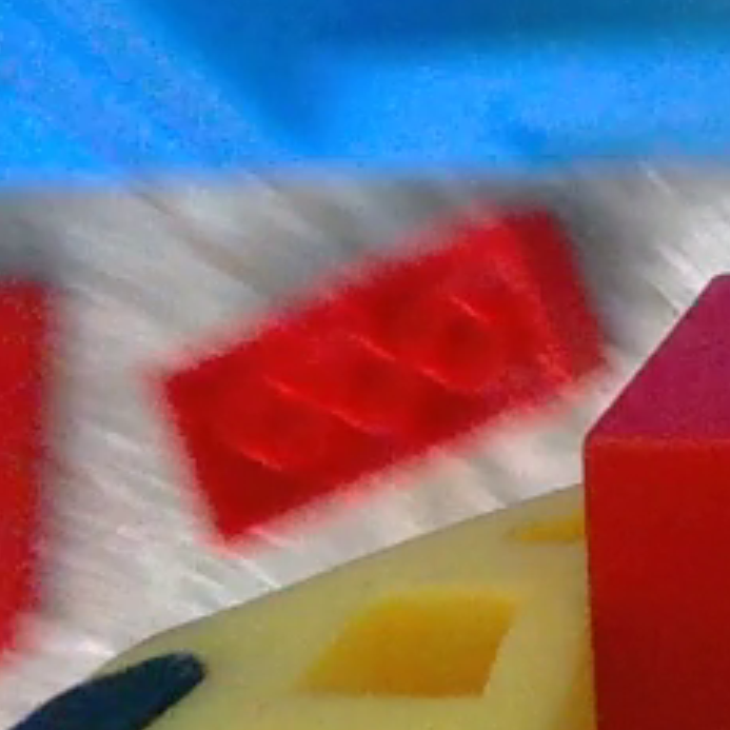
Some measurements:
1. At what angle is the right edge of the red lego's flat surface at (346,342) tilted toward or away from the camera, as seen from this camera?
Toward the camera by 32°
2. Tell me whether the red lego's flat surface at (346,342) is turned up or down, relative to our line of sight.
Down
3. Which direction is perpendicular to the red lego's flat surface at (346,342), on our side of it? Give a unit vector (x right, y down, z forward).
(-0.50, 0.23, -0.83)
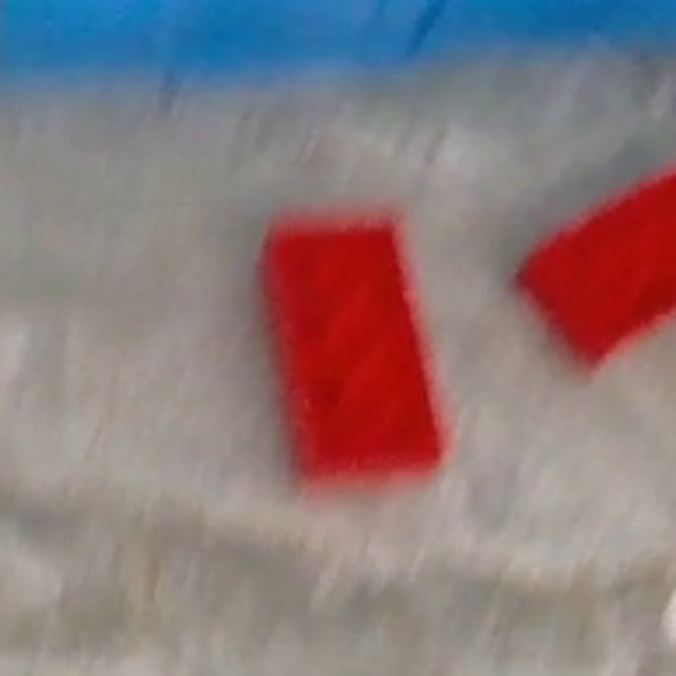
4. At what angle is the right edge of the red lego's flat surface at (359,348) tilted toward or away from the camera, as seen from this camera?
Away from the camera by 16°
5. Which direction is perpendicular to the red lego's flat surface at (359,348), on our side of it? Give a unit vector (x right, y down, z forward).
(0.24, -0.38, -0.89)
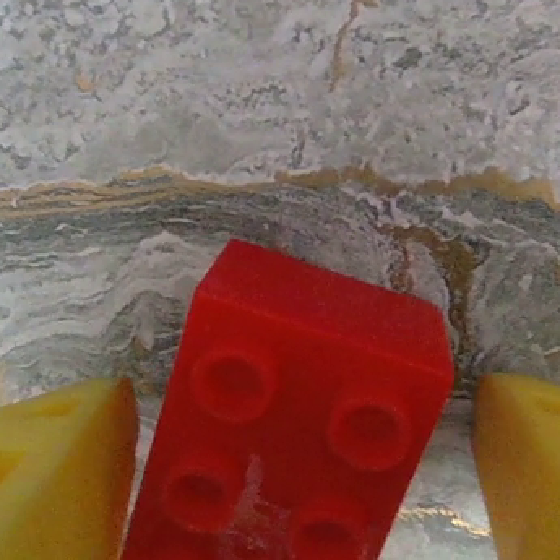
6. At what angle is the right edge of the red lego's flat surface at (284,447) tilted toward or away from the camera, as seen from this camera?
Toward the camera by 6°
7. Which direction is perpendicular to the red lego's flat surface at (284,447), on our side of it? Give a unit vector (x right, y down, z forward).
(-0.09, 0.39, -0.92)
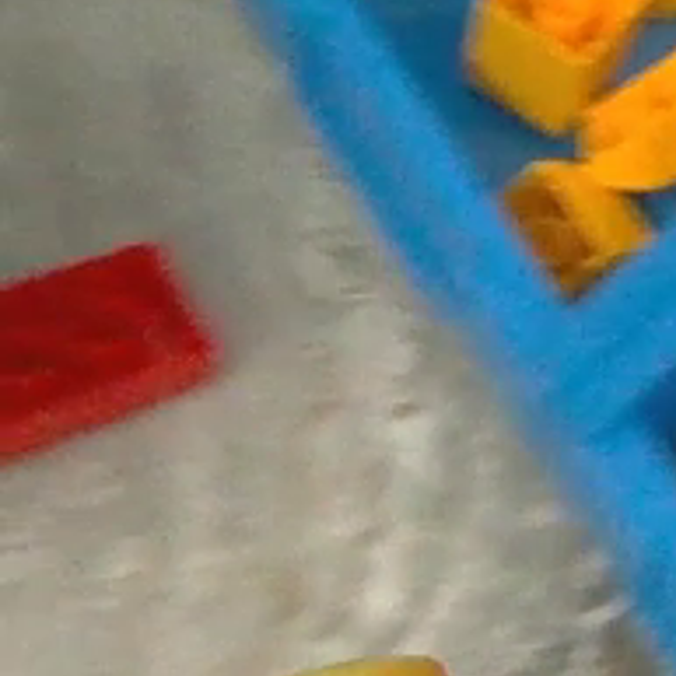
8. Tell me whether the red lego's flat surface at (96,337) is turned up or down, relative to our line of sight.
Up
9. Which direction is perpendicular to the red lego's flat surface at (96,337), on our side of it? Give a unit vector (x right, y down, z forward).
(0.05, -0.32, -0.94)
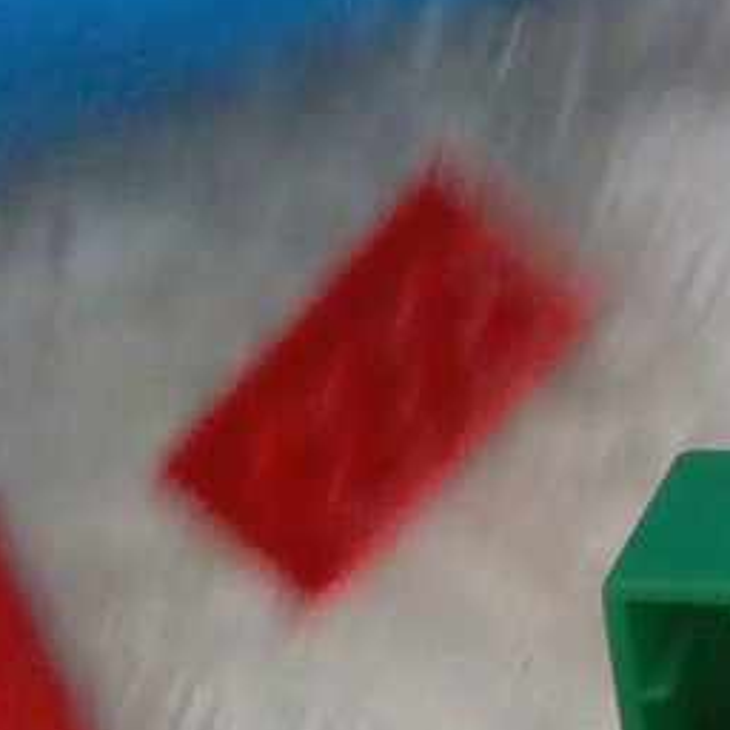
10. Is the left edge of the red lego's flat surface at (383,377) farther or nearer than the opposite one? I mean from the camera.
Farther
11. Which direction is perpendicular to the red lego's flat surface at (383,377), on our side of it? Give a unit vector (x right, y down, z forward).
(-0.29, 0.03, -0.96)
